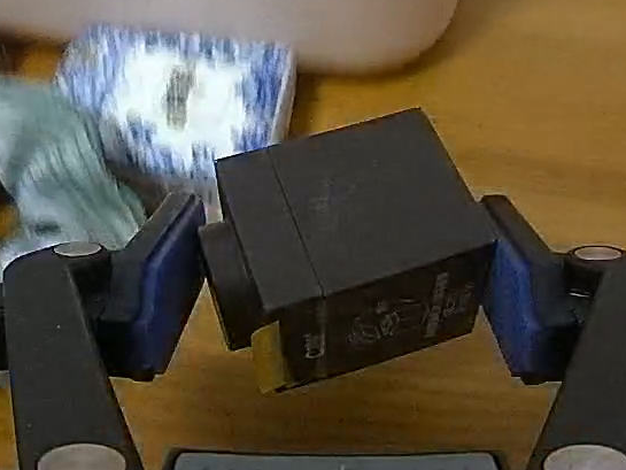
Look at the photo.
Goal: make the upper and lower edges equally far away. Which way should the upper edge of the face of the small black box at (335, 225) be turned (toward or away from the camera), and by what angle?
turn it toward the camera by 38 degrees
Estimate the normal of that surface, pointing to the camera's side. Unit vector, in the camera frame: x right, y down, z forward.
(-0.06, -0.61, -0.79)
